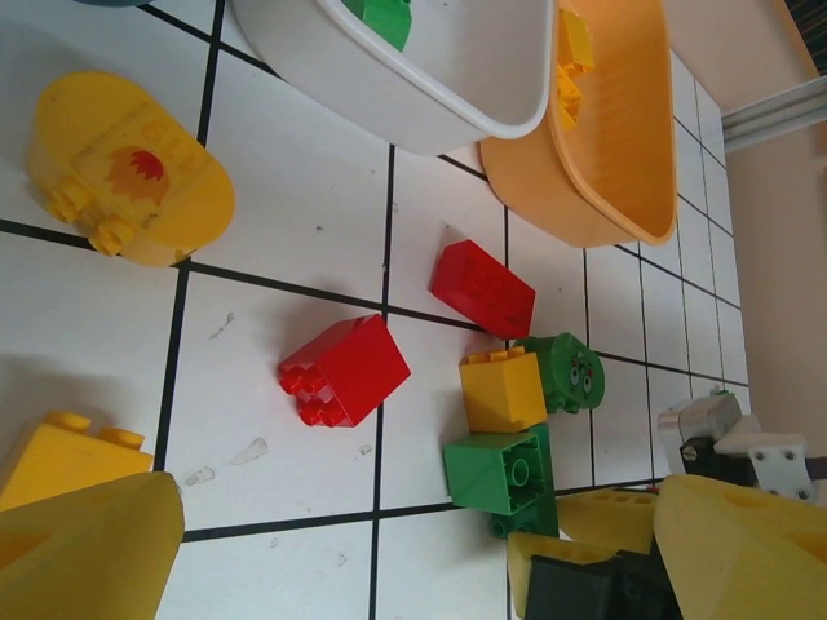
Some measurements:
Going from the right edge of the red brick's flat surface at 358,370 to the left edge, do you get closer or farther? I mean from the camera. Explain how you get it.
Normal (right, down, forward): x=0.64, y=-0.15, z=-0.75
Result: closer
